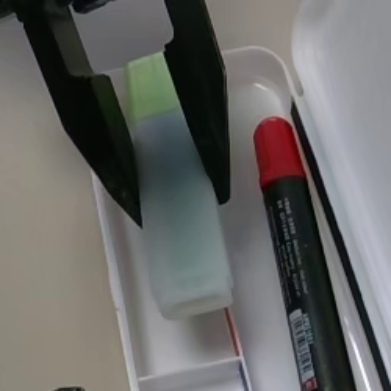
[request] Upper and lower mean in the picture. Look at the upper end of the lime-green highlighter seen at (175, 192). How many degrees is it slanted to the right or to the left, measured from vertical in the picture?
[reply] Left by 12°
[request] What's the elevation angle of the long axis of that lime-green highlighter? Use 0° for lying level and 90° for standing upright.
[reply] 0°
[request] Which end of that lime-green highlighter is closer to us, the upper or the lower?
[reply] Lower
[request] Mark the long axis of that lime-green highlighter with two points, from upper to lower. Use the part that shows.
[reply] (146, 56) and (201, 314)
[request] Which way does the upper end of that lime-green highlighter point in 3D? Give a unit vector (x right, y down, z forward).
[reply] [-0.18, -0.80, 0.57]
